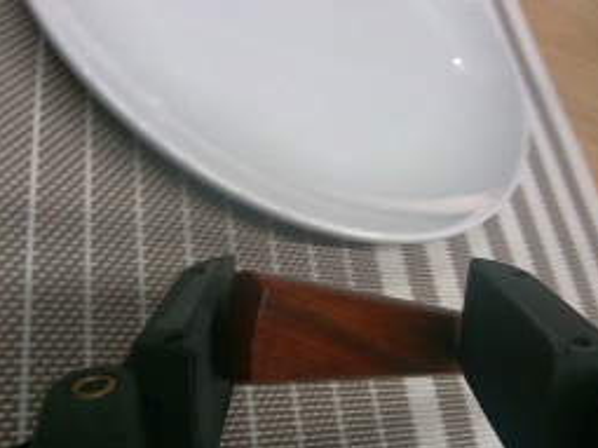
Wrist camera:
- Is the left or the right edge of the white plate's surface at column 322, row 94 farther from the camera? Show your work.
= Normal (right, down, forward): x=0.43, y=-0.50, z=-0.75
Result: The right edge
